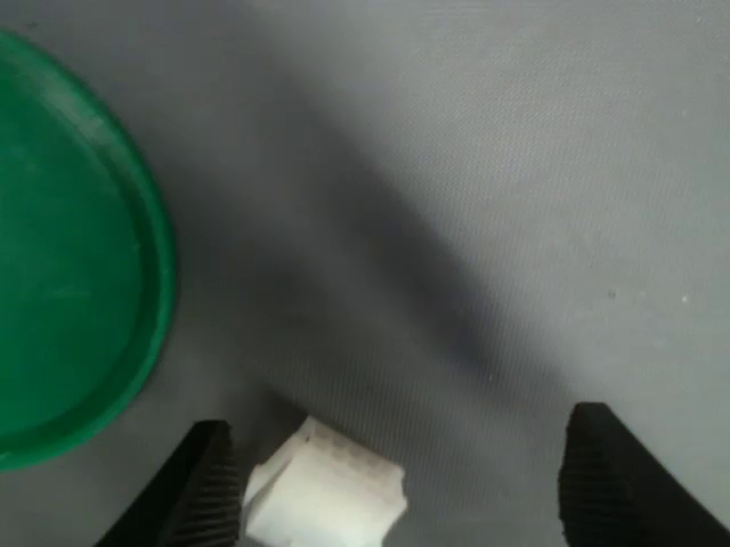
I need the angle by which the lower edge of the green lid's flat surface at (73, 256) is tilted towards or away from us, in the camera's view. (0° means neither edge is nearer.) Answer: Away by 18°
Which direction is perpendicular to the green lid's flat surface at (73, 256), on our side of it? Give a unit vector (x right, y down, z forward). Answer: [0.01, 0.31, -0.95]
